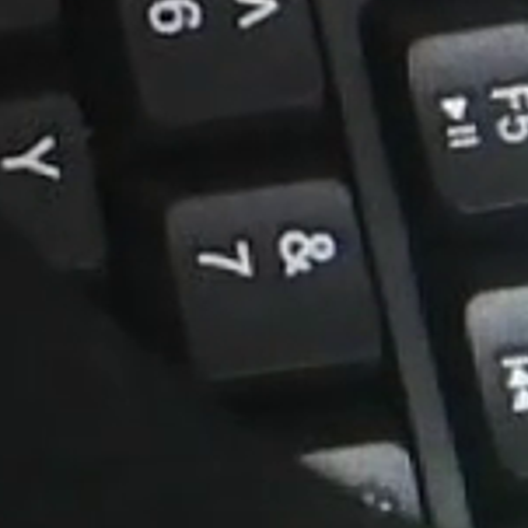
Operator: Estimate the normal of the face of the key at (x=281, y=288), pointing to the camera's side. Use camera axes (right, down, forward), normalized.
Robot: x=0.22, y=0.05, z=-0.97
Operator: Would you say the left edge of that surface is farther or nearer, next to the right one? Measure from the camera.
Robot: Nearer.
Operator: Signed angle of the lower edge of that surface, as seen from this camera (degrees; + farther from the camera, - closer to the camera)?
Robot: 4
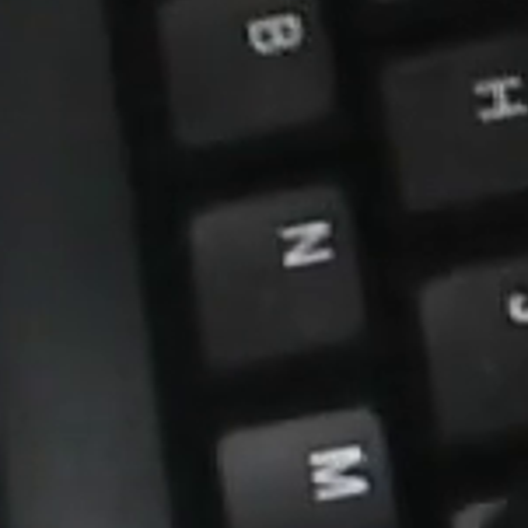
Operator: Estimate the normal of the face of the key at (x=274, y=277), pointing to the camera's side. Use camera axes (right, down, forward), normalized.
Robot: x=-0.38, y=0.05, z=-0.93
